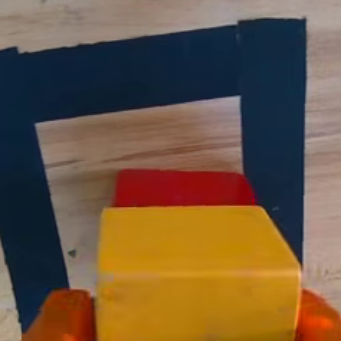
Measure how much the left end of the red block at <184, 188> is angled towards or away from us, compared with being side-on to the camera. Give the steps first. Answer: Ends: left <113, 187>; right <255, 190>
Axis, right to left (right, down, forward): (-1.00, -0.02, -0.09)
Result: towards us by 7°
